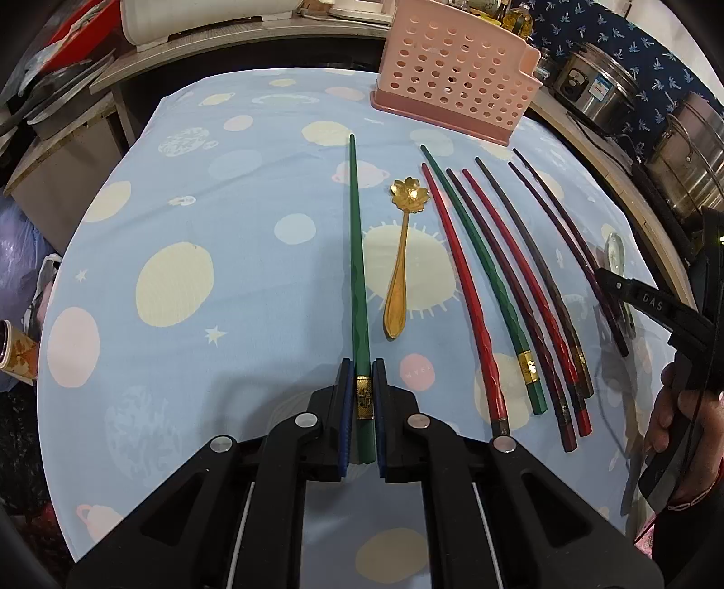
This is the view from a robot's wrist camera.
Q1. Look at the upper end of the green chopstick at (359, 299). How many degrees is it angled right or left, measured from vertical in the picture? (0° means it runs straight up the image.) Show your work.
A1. Ends: upper (352, 134); lower (367, 463)
Result: left by 3°

